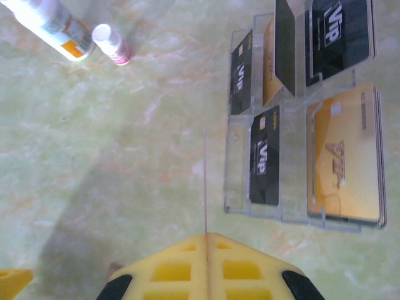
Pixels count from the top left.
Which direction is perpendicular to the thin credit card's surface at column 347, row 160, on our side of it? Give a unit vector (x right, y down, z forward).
(-0.94, -0.13, -0.33)
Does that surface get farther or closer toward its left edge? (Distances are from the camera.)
Farther.
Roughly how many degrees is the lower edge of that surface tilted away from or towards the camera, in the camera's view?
Towards by 8 degrees.
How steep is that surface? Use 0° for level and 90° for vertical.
58 degrees.
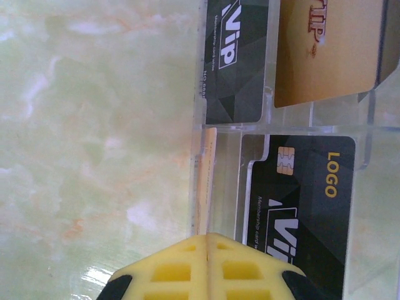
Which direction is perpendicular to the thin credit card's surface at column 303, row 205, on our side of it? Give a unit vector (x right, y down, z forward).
(-0.86, -0.03, -0.51)
